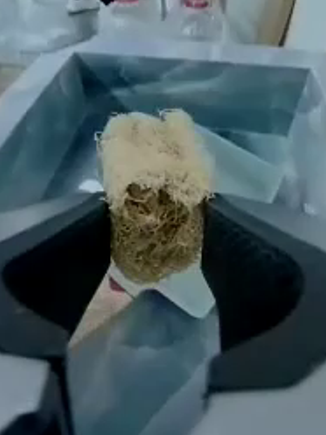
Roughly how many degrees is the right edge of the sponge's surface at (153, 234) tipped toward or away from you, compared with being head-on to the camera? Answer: Away from me by 1 degree
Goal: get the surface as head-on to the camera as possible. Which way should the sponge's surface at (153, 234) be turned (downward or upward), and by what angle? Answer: Turn it upward by 34 degrees
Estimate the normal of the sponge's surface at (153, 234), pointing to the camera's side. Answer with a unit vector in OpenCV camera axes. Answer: [0.04, 0.51, -0.86]
